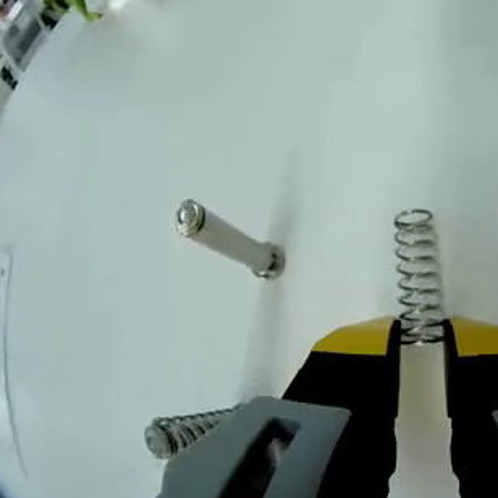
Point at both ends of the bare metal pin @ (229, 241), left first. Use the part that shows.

(177, 210) and (282, 269)

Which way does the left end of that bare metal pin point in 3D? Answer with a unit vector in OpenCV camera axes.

(-0.49, -0.25, -0.83)

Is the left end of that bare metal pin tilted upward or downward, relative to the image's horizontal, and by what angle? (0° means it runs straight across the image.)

29 degrees up

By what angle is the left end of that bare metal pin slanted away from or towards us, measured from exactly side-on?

55 degrees towards

